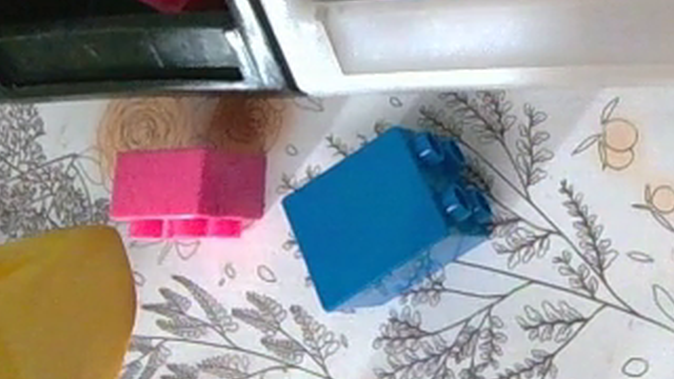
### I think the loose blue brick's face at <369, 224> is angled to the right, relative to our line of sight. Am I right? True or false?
false

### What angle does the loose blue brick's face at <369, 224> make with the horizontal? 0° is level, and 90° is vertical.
1°

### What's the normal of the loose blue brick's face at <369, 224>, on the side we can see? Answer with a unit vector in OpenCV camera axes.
x=-0.48, y=-0.06, z=-0.88

